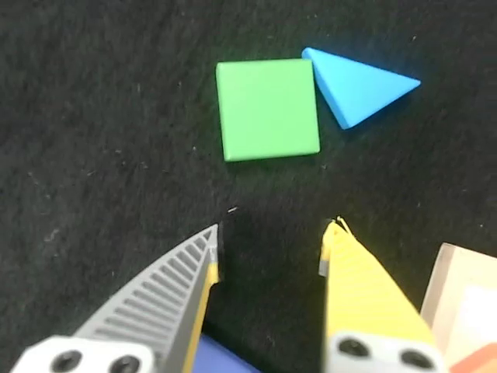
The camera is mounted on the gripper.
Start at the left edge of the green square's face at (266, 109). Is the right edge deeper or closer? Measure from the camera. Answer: deeper
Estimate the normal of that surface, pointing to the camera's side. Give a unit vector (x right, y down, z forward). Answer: (0.14, -0.01, -0.99)
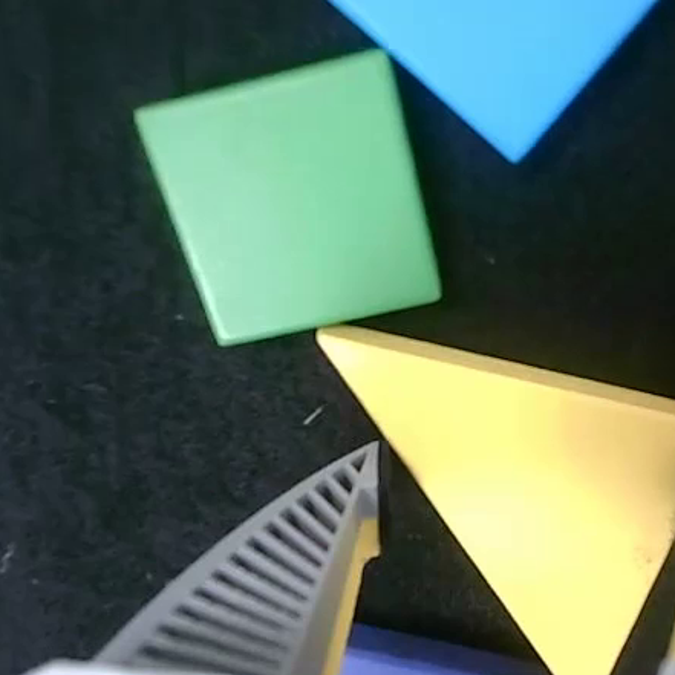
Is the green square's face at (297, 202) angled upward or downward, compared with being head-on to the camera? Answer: down
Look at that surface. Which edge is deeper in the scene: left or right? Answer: left
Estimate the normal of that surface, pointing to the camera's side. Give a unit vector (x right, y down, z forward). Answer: (-0.14, 0.35, -0.92)
